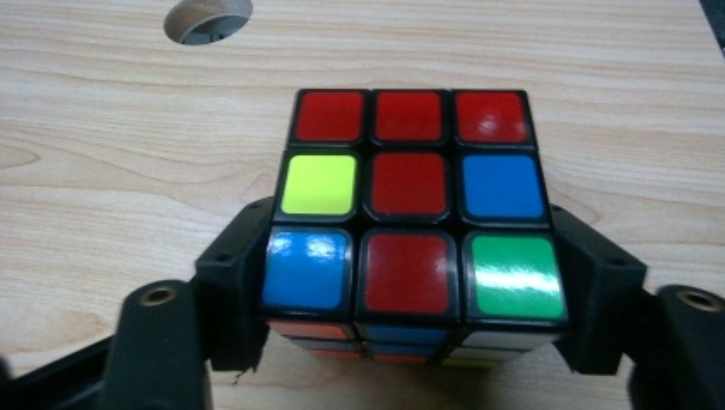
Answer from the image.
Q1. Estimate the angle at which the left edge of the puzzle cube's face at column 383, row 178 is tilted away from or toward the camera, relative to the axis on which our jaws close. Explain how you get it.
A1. Normal (right, down, forward): [-0.07, -0.47, -0.88]
Line between the fingertips: [1.00, 0.01, 0.01]
Result: 5° away from the camera

